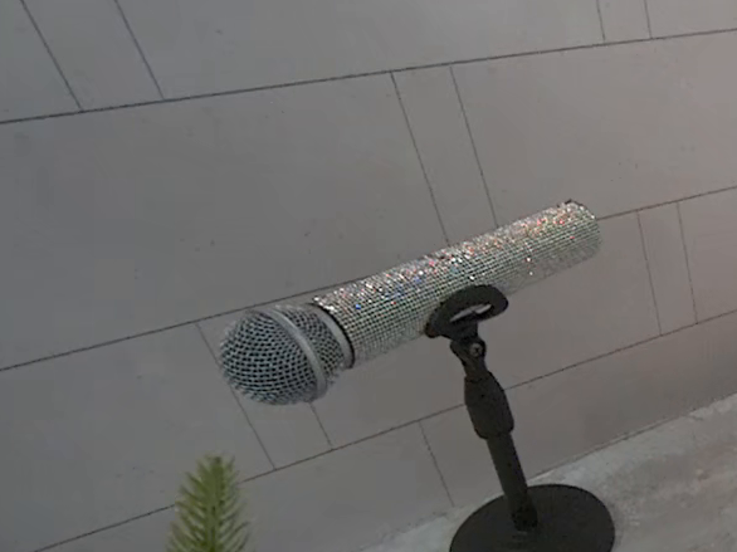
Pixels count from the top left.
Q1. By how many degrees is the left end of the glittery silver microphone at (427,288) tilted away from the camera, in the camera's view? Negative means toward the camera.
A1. -30

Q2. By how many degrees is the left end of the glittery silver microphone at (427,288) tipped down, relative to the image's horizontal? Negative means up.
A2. 23

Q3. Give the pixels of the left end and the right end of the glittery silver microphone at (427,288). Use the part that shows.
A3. (226,375) and (595,215)

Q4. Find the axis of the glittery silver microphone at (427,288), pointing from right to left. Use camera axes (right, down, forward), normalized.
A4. (-0.80, 0.40, -0.45)

